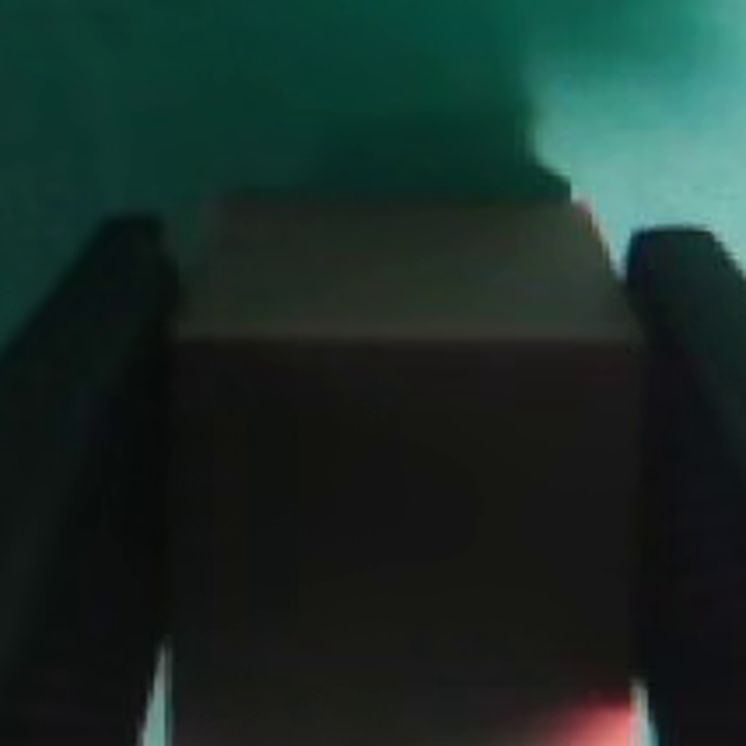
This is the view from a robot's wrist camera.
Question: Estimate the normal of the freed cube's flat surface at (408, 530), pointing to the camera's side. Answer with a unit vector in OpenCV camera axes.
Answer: x=0.02, y=0.39, z=-0.92

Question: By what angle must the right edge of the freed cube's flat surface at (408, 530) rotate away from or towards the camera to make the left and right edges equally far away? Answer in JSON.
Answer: {"turn": "towards", "degrees": 2}

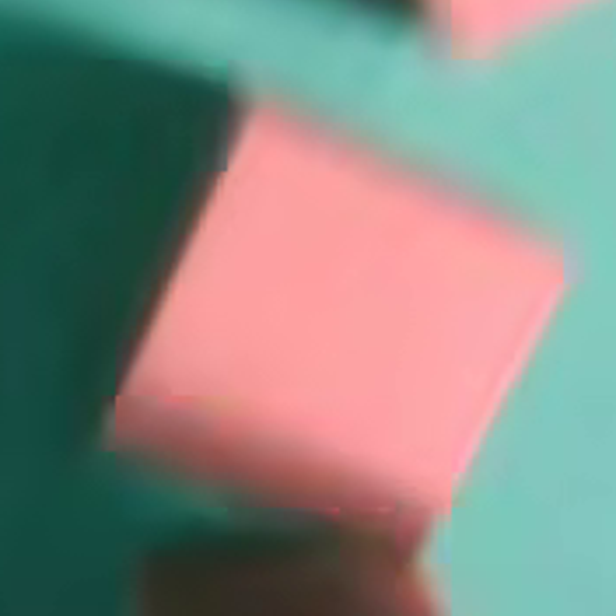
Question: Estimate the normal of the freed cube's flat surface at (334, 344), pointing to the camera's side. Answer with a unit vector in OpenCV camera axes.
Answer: x=0.07, y=0.29, z=-0.95

